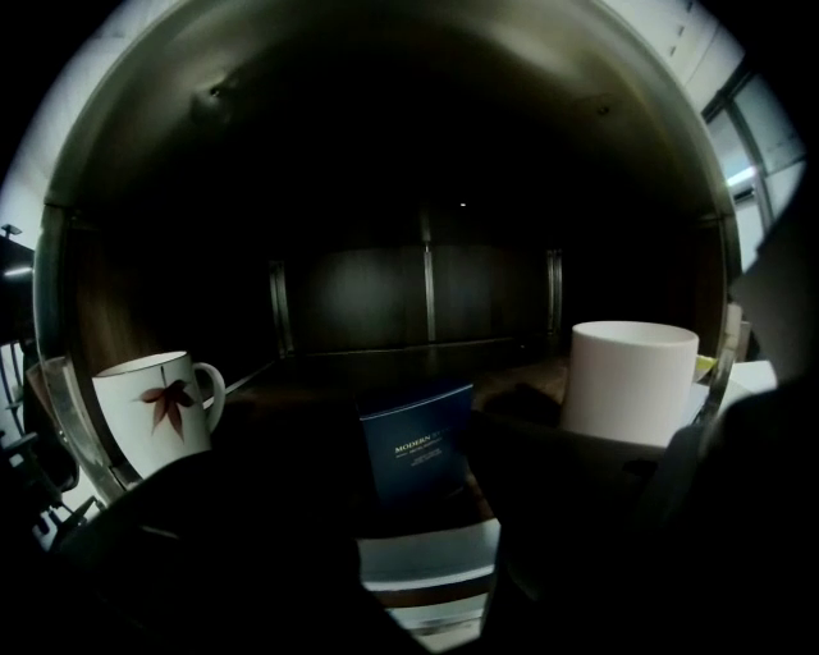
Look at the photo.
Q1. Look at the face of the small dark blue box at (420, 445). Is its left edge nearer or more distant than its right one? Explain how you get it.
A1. Normal (right, down, forward): x=0.40, y=0.17, z=-0.90
Result: Nearer.

